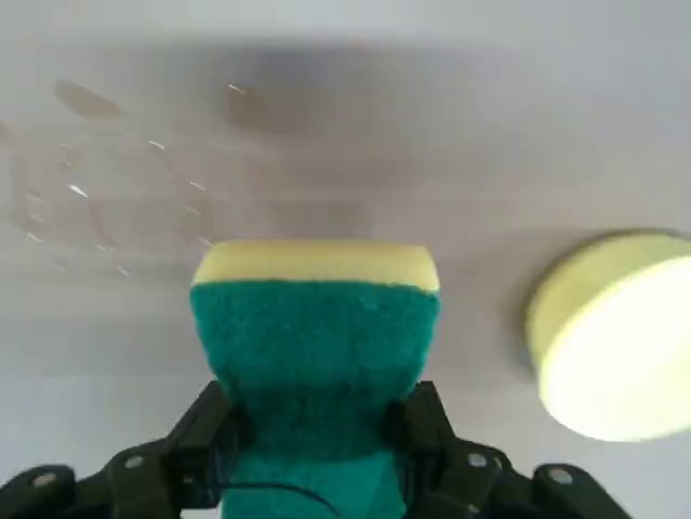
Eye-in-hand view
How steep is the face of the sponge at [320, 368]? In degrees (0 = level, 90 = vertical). 9°.
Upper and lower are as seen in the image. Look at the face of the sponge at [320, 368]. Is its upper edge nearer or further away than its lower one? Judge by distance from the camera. Nearer.
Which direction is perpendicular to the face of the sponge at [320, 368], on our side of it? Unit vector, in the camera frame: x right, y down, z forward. (0.02, 0.38, -0.93)
